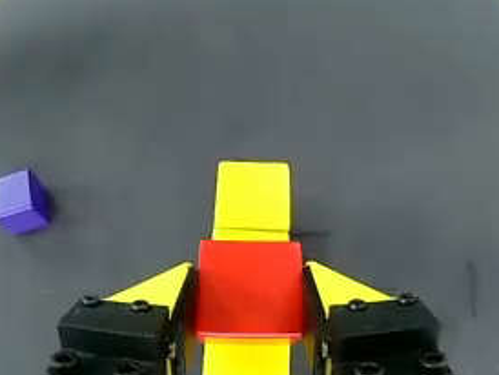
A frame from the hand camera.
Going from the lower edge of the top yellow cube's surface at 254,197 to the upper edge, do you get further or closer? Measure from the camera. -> Further
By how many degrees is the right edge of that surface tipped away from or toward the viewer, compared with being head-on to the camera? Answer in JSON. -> {"direction": "toward", "degrees": 1}
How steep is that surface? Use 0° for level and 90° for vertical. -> 3°
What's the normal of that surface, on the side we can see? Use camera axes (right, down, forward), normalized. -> [-0.03, -0.41, -0.91]
